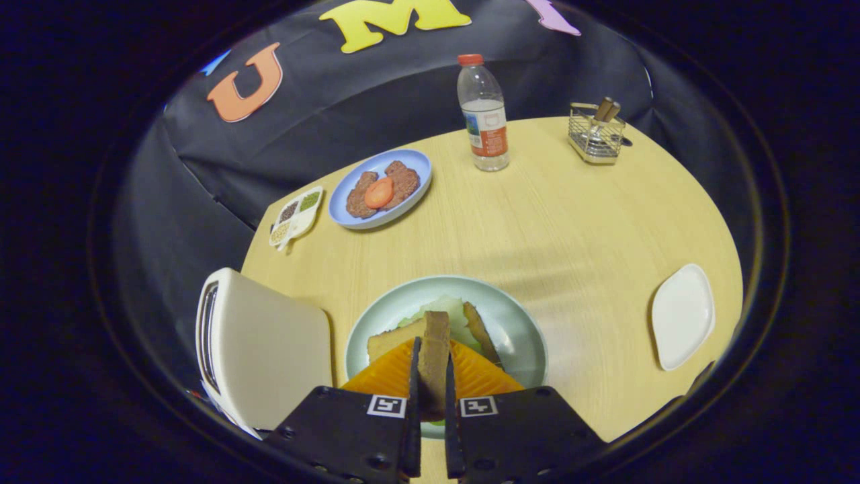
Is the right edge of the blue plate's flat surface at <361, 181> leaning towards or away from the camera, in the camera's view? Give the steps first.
Normal (right, down, forward): [-0.32, -0.48, -0.82]
Result: towards
